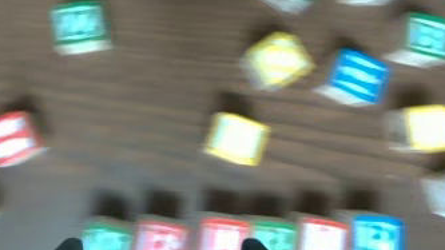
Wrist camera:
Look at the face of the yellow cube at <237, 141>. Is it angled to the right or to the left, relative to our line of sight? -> Right
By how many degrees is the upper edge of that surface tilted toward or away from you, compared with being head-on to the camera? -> 1 degree away
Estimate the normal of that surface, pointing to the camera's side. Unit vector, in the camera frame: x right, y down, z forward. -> [0.17, -0.05, -0.98]
